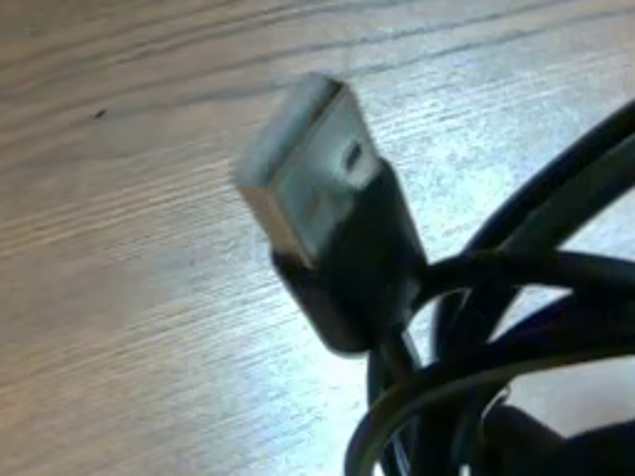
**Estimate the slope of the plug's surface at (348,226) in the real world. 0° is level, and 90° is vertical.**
11°

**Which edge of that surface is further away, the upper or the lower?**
lower

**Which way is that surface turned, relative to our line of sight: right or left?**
right

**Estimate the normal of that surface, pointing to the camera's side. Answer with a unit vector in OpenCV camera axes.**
[0.66, 0.37, -0.65]

